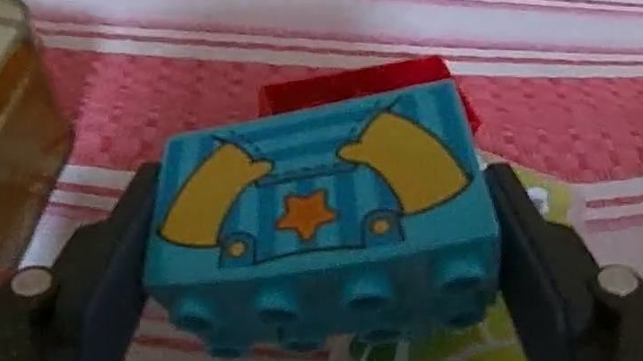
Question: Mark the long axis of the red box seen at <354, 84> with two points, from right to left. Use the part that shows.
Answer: <449, 64> and <258, 103>

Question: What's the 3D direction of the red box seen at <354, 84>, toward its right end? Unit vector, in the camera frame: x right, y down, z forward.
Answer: x=0.96, y=-0.23, z=0.19

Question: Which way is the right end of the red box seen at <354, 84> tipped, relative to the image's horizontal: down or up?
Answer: up

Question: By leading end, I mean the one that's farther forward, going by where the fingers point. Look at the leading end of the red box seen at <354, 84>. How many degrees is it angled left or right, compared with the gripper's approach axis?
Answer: 74° right

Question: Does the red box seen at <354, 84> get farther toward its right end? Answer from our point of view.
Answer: yes

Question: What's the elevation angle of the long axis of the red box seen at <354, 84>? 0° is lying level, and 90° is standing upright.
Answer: 2°

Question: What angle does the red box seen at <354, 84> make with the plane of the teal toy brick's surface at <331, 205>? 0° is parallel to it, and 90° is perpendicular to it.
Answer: 14°

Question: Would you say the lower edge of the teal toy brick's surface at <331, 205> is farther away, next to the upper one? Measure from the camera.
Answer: no

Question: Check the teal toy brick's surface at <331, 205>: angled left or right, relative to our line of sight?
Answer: left

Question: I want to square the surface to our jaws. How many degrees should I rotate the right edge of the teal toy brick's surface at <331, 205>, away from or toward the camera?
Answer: turn it 14° away from the camera

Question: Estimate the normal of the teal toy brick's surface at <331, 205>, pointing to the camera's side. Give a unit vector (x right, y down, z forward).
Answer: x=-0.23, y=-0.59, z=-0.77

